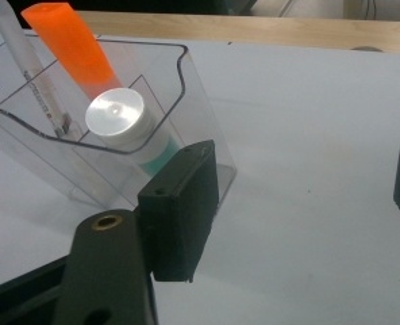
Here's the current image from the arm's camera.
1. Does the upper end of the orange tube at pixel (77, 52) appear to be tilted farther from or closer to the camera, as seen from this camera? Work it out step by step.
Ends: upper (38, 3); lower (109, 93)
Axis, lower to upper (right, down, forward): (-0.37, -0.62, -0.69)
Result: Closer
